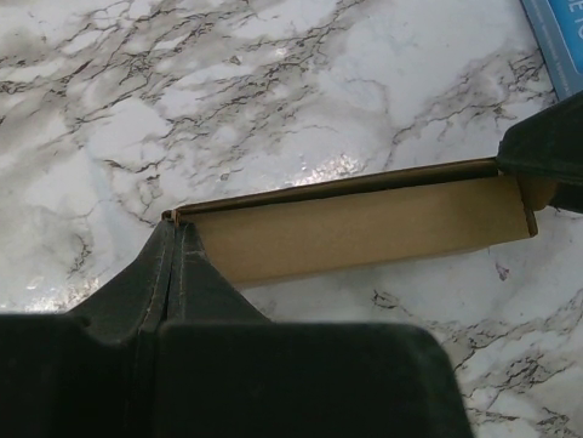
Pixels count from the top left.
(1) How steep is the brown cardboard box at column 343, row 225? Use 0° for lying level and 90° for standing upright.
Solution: 2°
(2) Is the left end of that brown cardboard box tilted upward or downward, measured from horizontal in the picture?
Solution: Downward
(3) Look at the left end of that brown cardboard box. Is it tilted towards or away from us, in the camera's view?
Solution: Towards us
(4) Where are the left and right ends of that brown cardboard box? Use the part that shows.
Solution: column 168, row 251 and column 557, row 193
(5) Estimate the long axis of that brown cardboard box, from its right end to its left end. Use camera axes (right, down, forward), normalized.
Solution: x=-0.95, y=0.15, z=-0.27
